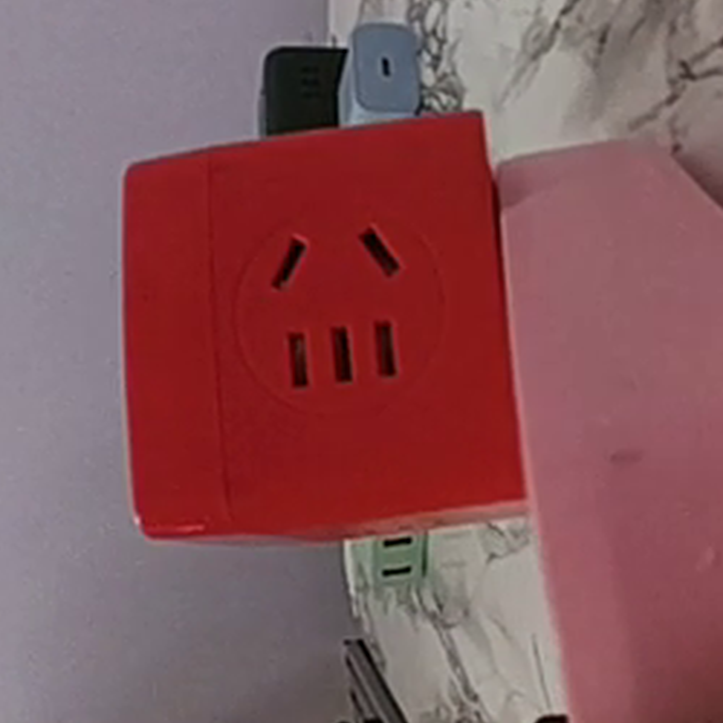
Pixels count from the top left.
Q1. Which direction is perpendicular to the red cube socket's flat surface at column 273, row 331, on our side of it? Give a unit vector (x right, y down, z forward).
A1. x=-0.18, y=-0.20, z=-0.96

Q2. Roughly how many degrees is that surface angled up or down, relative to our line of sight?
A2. 14 degrees up

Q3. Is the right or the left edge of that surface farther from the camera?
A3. left

